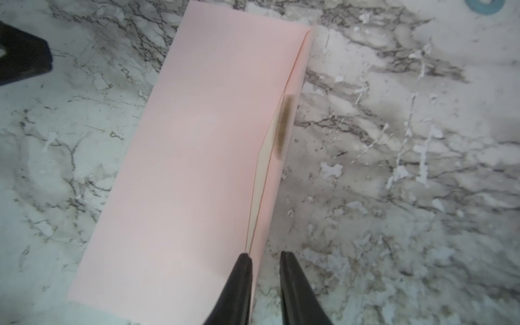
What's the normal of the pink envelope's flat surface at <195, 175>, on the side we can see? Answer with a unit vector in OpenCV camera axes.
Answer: [-0.02, -0.22, -0.98]
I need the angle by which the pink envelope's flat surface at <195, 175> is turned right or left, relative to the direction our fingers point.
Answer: 1 degree left.
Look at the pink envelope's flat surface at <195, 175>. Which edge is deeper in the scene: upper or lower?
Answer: Upper.
